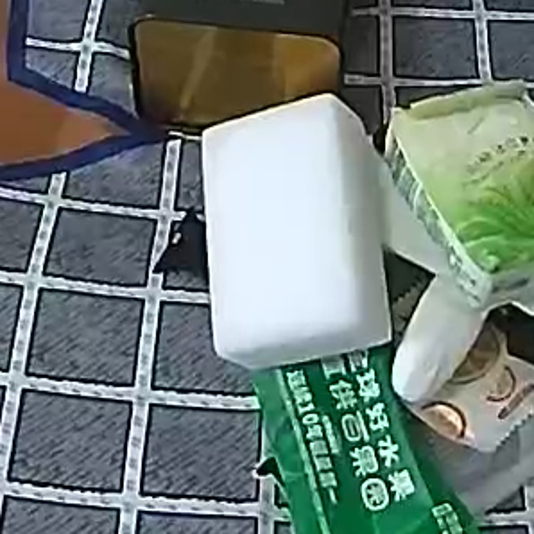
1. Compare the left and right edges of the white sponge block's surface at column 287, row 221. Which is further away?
The left edge.
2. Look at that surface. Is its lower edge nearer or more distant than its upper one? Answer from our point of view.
Nearer.
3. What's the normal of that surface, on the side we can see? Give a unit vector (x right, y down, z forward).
(-0.43, -0.20, -0.88)
